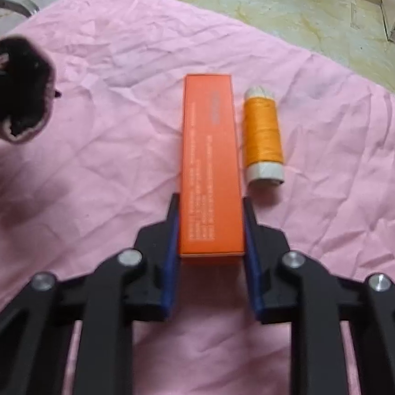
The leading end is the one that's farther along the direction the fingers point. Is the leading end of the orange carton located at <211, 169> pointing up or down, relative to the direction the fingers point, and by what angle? Up by 40°
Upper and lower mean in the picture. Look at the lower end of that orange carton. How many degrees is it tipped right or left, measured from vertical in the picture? Right by 2°
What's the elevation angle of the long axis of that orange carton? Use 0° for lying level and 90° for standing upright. 0°
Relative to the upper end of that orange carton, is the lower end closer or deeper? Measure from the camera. Closer
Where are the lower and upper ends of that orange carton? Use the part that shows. <215, 263> and <207, 74>
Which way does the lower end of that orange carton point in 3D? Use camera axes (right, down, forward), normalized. [0.01, 0.92, -0.40]
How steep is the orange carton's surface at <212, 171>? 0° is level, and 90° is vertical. 0°
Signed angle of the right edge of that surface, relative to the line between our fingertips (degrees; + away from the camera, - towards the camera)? 1
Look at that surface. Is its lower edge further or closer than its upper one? Closer
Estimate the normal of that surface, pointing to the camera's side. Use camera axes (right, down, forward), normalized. [-0.03, -0.40, -0.92]
